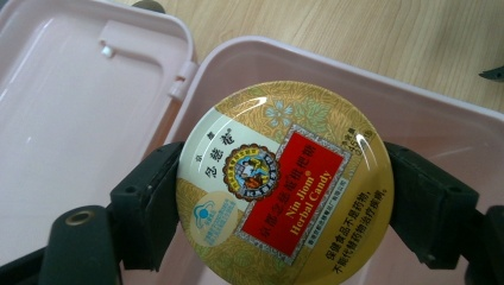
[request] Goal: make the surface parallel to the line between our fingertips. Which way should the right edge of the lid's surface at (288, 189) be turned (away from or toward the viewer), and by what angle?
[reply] turn it 4 degrees away from the viewer
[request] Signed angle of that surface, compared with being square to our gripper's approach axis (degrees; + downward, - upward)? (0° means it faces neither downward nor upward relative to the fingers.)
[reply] -15
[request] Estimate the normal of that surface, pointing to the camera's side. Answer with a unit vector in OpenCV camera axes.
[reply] x=-0.08, y=0.04, z=-1.00
